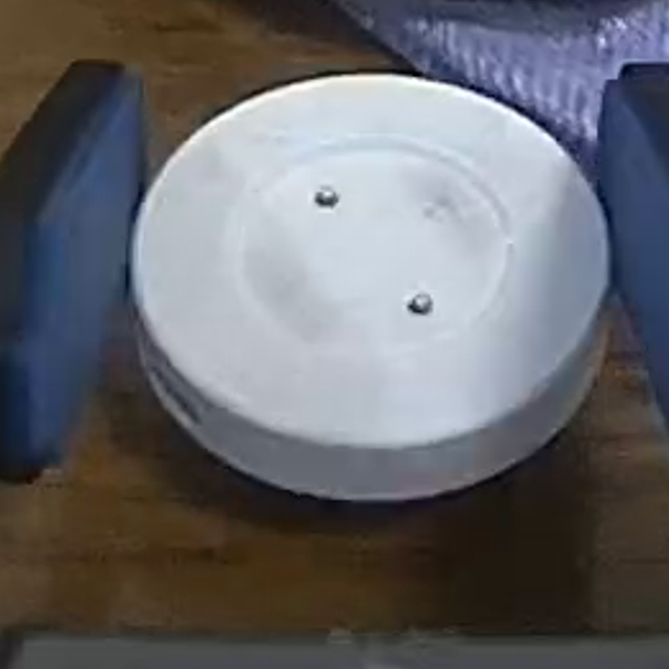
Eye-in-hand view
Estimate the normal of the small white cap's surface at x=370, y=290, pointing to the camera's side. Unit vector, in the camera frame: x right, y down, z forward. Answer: (0.04, -0.42, -0.91)
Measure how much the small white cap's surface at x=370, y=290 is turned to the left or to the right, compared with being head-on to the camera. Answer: 3 deg to the right.
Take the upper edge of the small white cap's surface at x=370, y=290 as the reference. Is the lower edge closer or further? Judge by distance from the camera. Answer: Closer.
